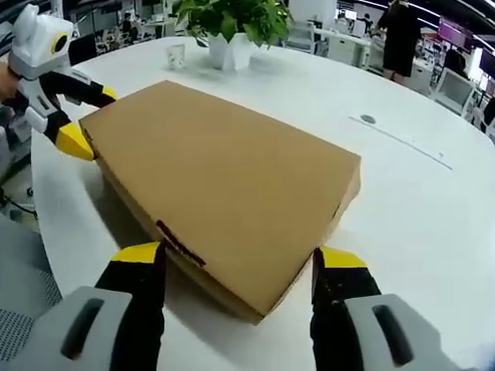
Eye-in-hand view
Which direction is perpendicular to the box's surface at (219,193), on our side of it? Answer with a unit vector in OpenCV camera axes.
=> (0.03, -0.67, -0.74)
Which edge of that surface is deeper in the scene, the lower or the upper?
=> Upper
